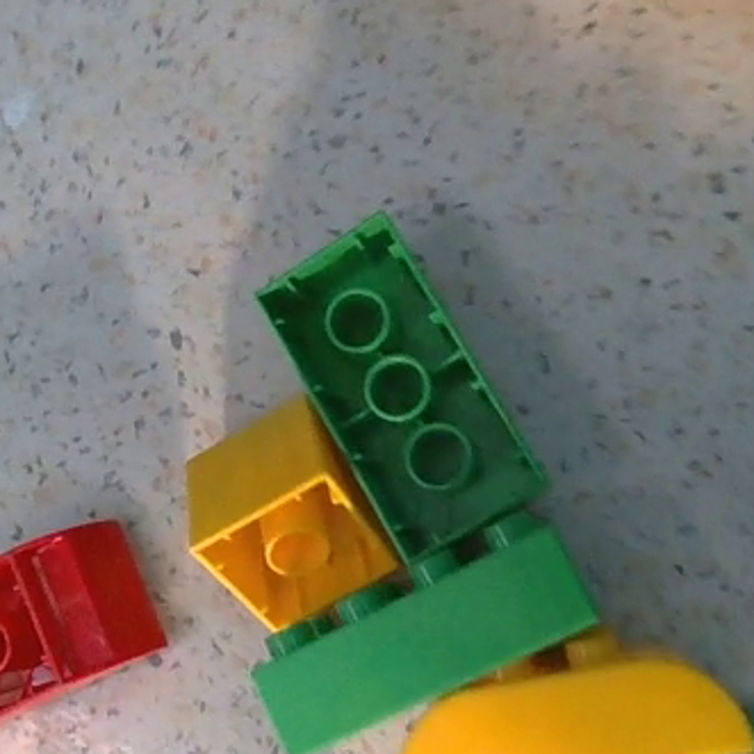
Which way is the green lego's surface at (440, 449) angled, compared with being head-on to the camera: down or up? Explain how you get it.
Normal (right, down, forward): (-0.18, -0.24, -0.95)
Result: Up.
